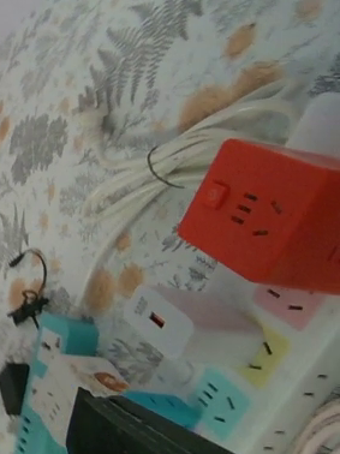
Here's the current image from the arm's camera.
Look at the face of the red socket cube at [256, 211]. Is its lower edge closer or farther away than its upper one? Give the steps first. Normal (right, down, forward): (-0.72, -0.15, -0.68)
Result: closer
